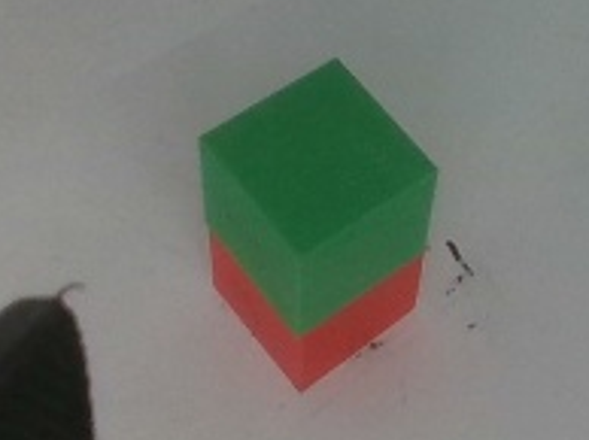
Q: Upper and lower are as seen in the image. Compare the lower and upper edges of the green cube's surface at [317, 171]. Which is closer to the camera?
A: Lower
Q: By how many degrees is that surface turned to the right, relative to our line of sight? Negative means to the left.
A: 1
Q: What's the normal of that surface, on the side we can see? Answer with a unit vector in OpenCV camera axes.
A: [0.00, -0.44, -0.90]
